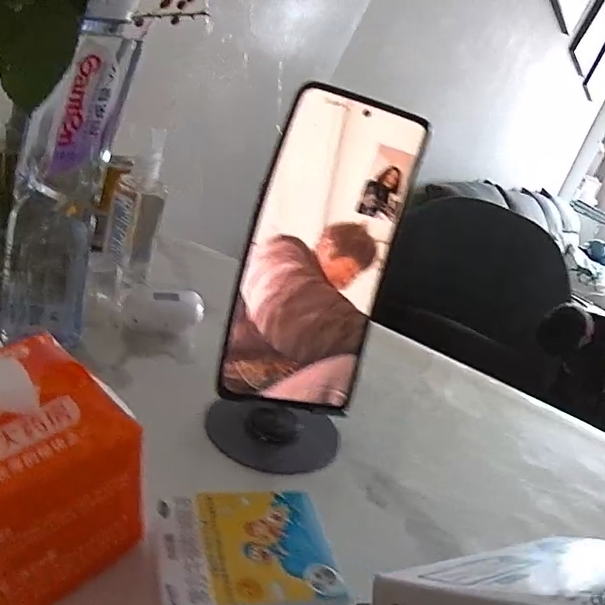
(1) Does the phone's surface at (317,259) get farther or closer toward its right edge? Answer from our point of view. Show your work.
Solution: Normal (right, down, forward): x=0.22, y=0.12, z=-0.97
Result: farther
